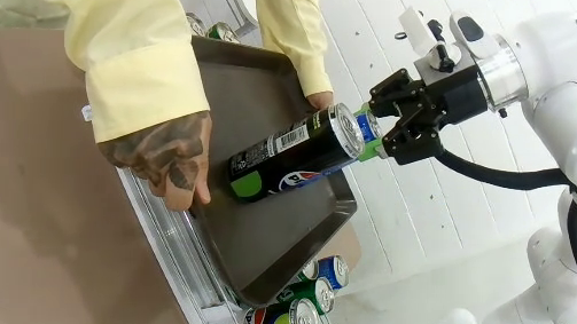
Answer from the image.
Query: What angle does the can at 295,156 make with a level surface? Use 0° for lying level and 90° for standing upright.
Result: 89°
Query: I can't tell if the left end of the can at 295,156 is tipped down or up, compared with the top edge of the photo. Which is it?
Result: down
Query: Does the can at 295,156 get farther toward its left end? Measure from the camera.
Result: yep
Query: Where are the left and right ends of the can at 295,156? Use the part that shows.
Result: 231,187 and 359,127
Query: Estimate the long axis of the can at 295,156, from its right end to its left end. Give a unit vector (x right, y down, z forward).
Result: [-0.82, 0.38, 0.42]
